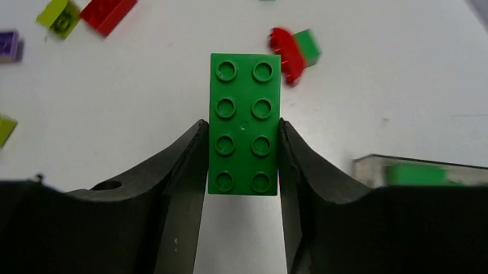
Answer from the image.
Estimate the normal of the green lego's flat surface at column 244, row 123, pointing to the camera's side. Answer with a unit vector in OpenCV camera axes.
x=0.01, y=0.05, z=-1.00
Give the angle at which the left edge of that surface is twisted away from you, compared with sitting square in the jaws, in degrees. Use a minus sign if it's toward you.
-3
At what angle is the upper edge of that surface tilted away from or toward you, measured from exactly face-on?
0°
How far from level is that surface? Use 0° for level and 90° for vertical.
10°
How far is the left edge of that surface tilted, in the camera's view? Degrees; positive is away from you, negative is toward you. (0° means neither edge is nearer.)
0
